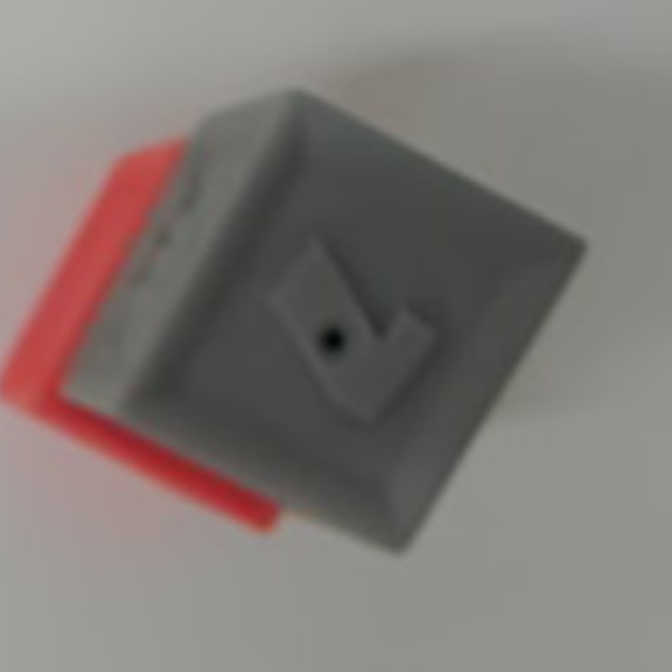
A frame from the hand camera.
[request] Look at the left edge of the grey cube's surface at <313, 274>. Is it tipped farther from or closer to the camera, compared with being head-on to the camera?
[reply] closer
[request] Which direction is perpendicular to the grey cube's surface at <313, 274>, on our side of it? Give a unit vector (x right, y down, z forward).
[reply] x=0.33, y=0.03, z=-0.94
